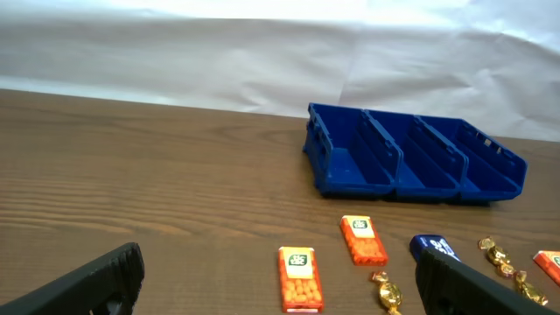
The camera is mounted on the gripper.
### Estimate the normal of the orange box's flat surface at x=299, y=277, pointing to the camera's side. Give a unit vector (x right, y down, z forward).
[0.12, -0.85, -0.52]

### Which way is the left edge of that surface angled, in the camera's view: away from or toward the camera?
Toward.

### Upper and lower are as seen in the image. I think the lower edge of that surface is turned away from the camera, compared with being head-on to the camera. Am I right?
Nope.

